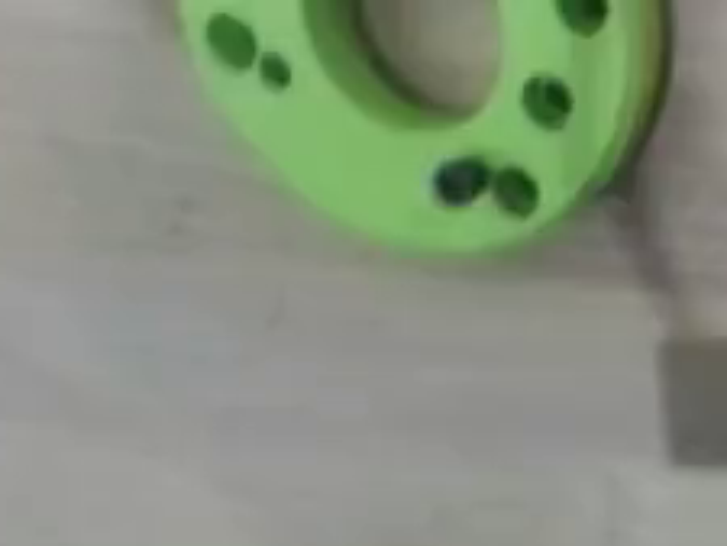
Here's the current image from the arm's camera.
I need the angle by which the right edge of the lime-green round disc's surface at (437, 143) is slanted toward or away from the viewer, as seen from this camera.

toward the viewer by 23 deg

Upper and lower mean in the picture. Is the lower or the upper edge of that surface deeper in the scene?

the lower edge

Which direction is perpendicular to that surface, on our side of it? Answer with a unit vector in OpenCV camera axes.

(-0.43, 0.29, -0.85)

